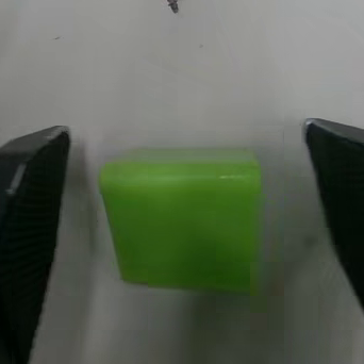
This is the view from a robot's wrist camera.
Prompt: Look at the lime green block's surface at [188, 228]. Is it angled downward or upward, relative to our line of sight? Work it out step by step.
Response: Normal (right, down, forward): [-0.12, 0.48, -0.87]
Result: Down

